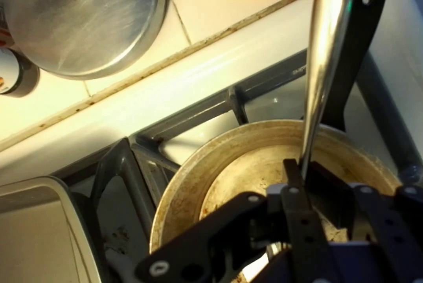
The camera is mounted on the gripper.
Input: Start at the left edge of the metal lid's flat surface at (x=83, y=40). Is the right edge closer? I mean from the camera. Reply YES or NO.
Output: YES
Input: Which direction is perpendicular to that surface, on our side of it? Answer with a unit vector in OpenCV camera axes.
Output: x=-0.29, y=0.02, z=-0.96
